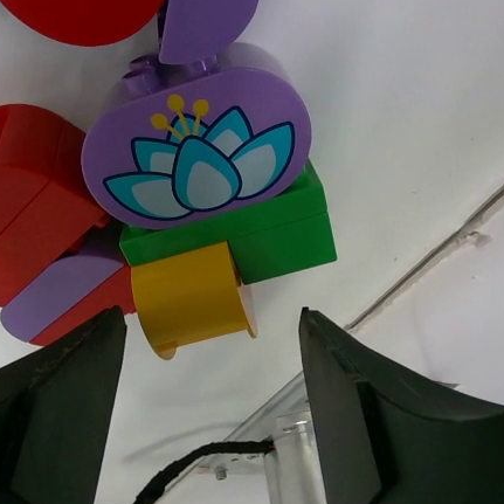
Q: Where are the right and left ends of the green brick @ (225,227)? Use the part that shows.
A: (326,199) and (123,256)
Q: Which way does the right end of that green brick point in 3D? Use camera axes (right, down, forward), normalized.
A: [0.96, -0.26, -0.06]
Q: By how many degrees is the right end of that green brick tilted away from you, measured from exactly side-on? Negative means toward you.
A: -6
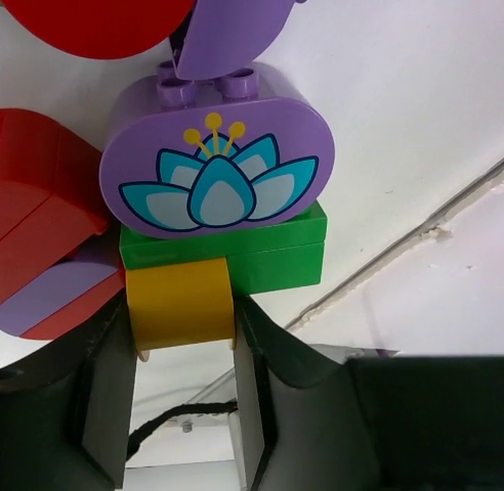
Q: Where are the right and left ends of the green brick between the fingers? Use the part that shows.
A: (328,229) and (121,258)
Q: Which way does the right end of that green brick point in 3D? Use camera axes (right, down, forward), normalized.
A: [0.98, -0.14, 0.12]
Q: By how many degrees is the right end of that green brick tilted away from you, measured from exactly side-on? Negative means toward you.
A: 3
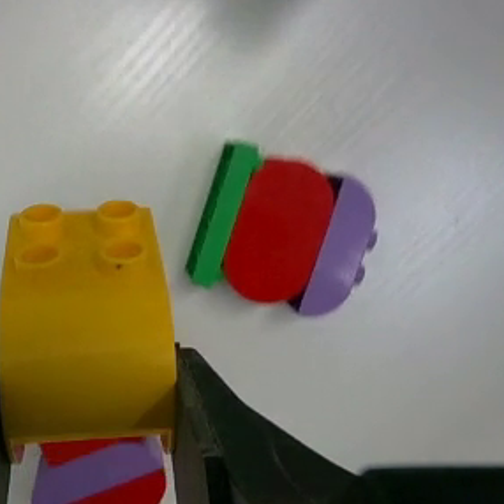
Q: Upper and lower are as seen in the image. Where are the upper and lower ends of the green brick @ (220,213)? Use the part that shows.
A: (242,141) and (198,284)
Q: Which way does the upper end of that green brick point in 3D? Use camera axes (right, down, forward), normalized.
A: [0.29, -0.96, 0.00]
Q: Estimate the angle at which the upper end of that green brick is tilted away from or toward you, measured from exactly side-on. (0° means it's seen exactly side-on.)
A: 2° away.
